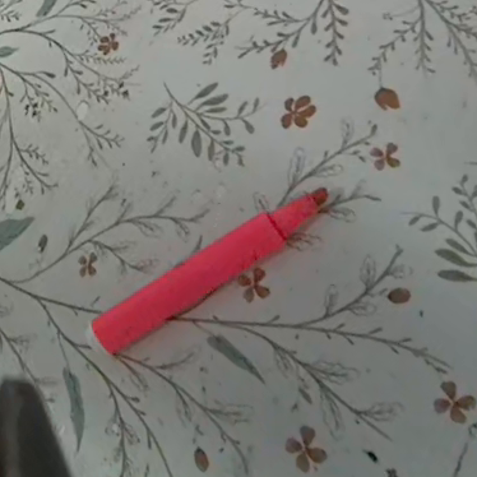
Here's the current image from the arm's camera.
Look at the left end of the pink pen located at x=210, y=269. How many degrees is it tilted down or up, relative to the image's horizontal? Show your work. Ends: left x=97, y=342; right x=326, y=193
Result: 33° down
